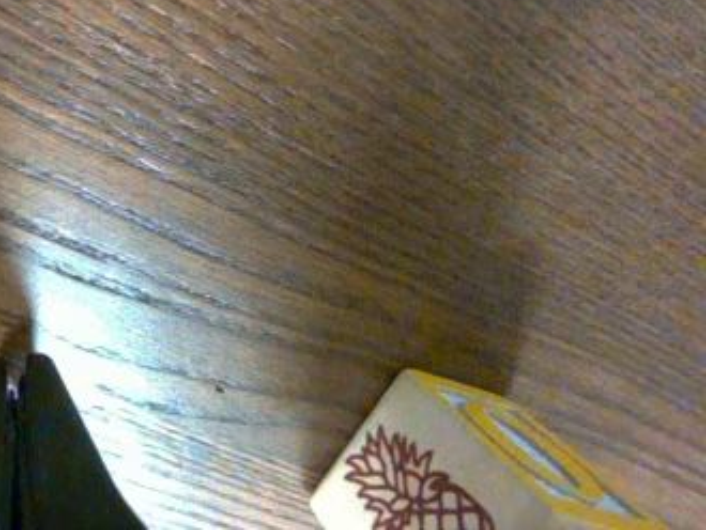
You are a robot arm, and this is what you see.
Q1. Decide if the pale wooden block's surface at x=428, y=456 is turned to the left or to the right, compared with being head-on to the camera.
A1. left

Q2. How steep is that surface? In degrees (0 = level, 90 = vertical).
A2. 88°

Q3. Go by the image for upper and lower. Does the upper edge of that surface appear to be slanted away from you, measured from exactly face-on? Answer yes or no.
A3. yes

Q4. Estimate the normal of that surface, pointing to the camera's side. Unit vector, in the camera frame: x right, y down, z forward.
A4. x=-0.60, y=-0.27, z=-0.75

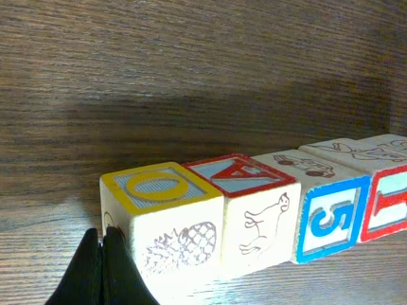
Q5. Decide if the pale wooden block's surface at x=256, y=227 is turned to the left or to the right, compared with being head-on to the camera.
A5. right

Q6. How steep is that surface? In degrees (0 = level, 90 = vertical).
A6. 2°

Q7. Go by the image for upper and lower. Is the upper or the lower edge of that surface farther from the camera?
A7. lower

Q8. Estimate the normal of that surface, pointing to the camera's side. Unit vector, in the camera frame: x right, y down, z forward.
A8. x=0.58, y=0.27, z=-0.77

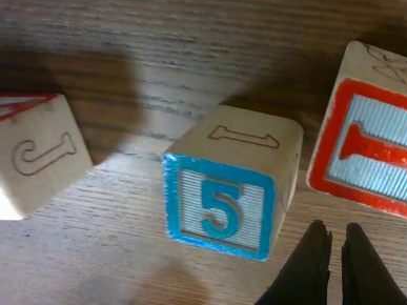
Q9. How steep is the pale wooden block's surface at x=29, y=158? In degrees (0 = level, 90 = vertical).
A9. 90°

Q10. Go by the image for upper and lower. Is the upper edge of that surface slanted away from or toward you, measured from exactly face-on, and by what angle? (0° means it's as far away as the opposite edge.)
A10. 2° toward

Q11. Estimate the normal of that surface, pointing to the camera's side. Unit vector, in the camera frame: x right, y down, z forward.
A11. x=0.87, y=0.02, z=-0.50

